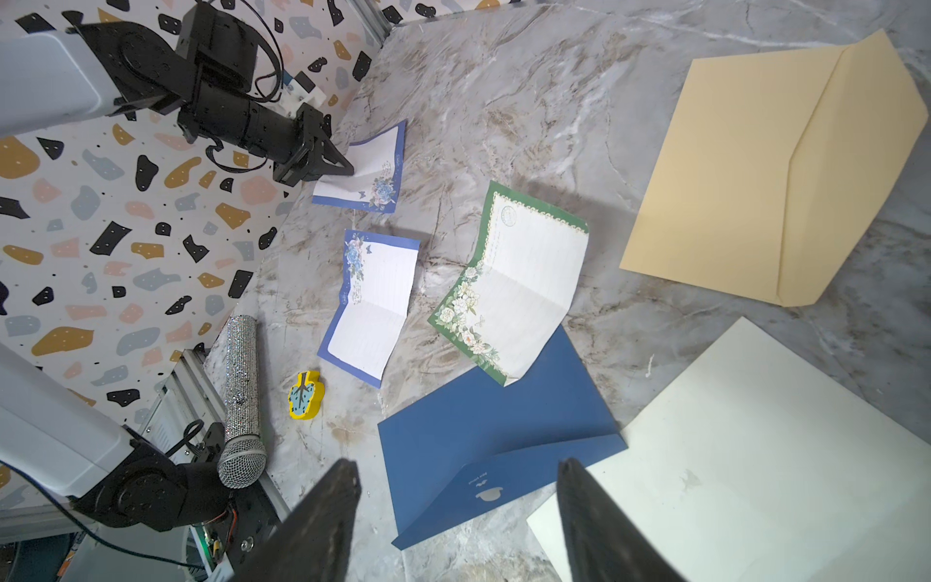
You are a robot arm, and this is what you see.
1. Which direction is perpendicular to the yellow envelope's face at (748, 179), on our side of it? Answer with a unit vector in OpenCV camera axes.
(-0.47, -0.36, -0.81)
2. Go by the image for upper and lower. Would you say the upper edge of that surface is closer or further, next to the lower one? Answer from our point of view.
further
